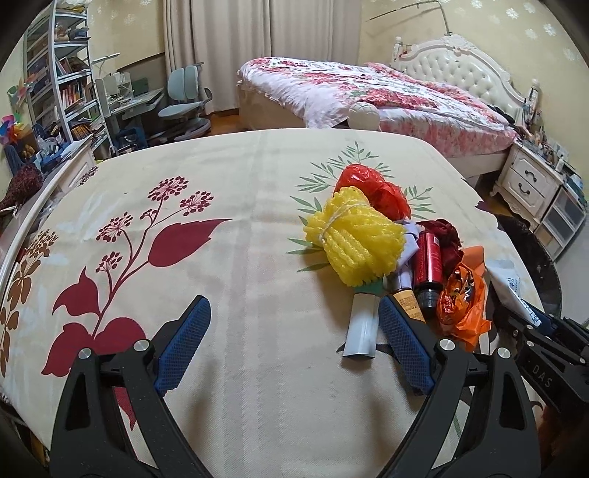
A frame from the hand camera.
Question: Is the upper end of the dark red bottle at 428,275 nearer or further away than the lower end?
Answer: Further away

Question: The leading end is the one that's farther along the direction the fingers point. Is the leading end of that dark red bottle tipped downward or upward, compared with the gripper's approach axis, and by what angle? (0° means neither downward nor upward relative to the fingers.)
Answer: Up by 39°

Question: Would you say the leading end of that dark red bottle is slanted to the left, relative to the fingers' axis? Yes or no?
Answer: No

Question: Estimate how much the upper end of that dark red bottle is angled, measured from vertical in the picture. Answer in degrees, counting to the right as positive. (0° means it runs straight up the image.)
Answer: 0

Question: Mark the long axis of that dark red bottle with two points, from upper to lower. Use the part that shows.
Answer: 426,231 and 426,319

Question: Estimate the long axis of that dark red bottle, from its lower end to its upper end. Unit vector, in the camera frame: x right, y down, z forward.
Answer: (0.32, -0.77, 0.56)

